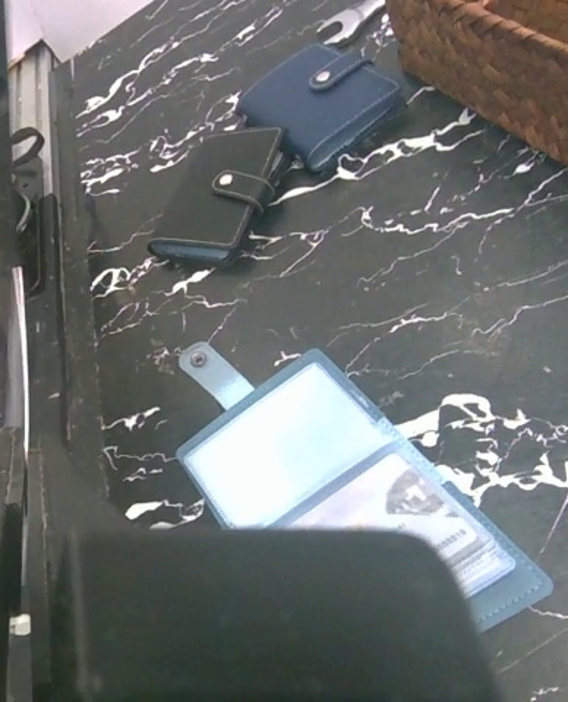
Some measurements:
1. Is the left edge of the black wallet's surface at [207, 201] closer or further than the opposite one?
further
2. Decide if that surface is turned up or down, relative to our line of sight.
up
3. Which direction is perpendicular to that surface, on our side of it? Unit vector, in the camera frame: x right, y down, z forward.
x=-0.33, y=-0.43, z=-0.84
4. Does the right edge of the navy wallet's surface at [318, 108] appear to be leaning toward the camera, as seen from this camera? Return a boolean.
true
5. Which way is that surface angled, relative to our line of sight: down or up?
up
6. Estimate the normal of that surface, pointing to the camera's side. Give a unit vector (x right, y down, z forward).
x=-0.30, y=-0.46, z=-0.84
